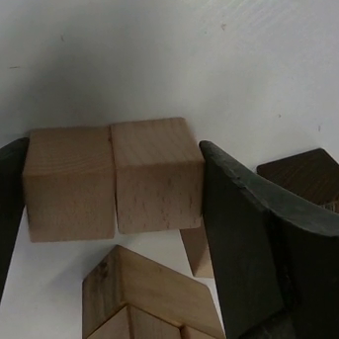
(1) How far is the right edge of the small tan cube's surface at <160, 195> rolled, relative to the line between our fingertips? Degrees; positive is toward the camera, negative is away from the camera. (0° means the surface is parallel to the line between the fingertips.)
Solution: -5
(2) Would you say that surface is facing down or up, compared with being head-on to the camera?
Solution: down
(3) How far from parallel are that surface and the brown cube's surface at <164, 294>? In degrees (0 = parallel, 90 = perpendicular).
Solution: 84°
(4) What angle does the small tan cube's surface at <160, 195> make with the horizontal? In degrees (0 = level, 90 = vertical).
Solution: 8°
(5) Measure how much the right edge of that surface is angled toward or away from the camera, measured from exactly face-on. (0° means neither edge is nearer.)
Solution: 10° away
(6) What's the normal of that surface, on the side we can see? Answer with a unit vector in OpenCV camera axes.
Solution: x=0.17, y=0.48, z=-0.86
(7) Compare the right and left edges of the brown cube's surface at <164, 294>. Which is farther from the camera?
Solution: right
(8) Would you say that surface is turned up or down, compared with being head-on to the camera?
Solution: up
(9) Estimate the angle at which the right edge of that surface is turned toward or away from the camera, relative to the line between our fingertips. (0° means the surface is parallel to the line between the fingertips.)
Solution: 37° away
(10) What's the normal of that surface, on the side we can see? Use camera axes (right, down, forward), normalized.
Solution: x=0.63, y=-0.68, z=-0.36
